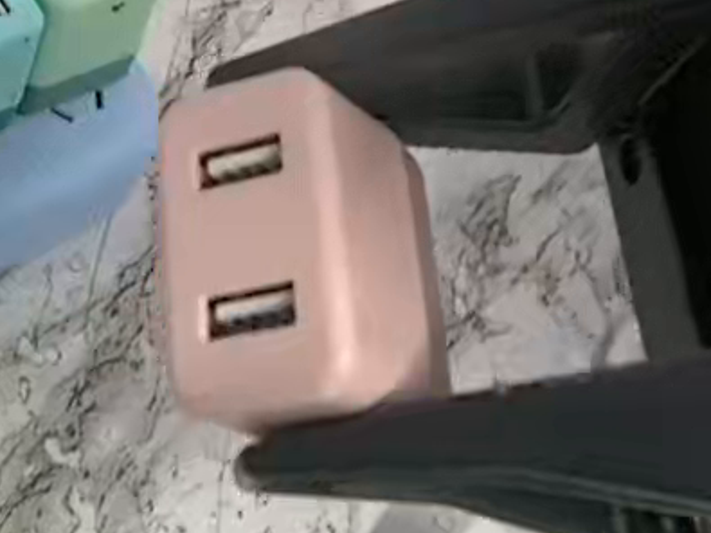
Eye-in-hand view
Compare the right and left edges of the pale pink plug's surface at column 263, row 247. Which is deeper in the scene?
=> left
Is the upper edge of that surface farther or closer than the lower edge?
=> farther
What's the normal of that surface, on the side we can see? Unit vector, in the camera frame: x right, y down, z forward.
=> [-0.30, -0.17, -0.94]
